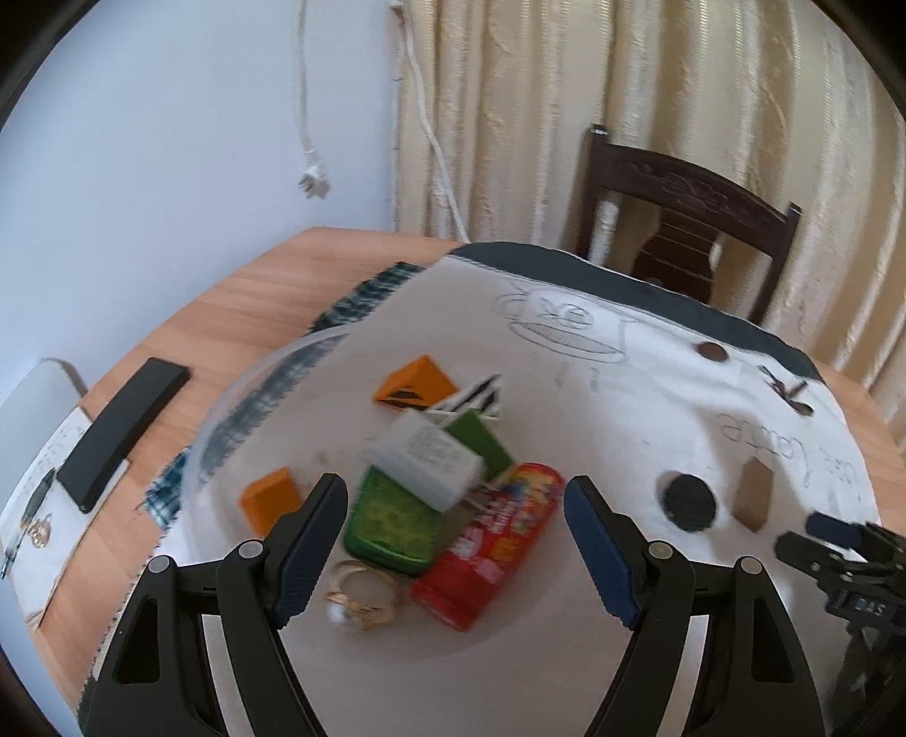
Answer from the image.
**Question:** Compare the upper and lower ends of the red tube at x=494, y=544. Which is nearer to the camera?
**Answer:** the lower end

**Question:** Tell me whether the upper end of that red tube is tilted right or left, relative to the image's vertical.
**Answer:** right

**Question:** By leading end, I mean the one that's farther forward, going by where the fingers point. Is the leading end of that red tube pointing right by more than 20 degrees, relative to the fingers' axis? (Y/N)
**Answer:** Y

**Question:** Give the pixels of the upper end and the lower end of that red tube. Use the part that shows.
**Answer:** x=550, y=467 and x=433, y=616

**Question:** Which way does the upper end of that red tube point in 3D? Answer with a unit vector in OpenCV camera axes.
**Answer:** [0.62, -0.50, 0.60]

